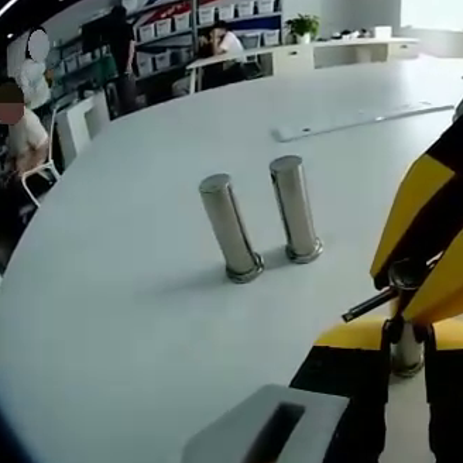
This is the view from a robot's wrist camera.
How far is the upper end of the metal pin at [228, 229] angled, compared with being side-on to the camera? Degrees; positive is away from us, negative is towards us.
-34
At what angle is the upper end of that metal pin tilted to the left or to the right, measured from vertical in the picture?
Left by 22°
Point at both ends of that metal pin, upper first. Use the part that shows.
[209, 176] and [251, 280]
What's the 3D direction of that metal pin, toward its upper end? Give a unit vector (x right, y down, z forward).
[-0.32, -0.77, -0.55]
